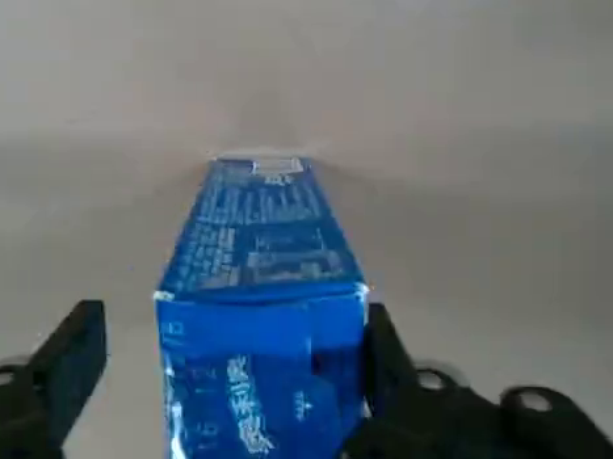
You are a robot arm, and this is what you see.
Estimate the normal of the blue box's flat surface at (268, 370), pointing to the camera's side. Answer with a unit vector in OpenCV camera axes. x=0.13, y=0.25, z=-0.96
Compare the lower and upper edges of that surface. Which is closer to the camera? The upper edge
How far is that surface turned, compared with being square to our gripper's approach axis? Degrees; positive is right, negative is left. 4
